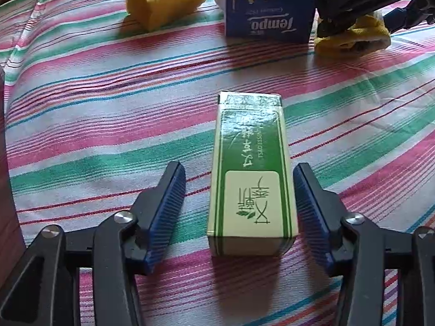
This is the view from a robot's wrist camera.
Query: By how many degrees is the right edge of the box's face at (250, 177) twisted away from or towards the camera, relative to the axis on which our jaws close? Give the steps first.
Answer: Normal (right, down, forward): (-0.04, -0.53, -0.85)
Line between the fingertips: (1.00, 0.01, -0.07)
Result: 1° away from the camera
